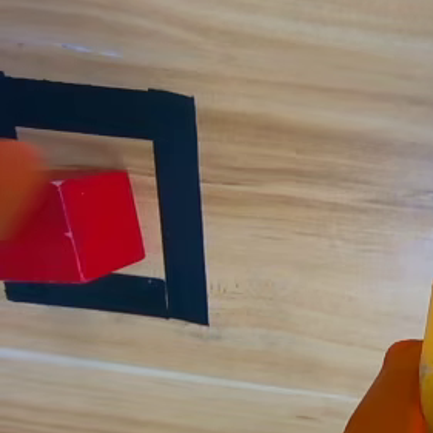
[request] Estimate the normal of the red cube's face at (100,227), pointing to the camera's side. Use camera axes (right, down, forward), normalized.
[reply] [0.90, -0.07, -0.43]
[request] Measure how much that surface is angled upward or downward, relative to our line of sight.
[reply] Upward by 7°
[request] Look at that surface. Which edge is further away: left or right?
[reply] The right edge
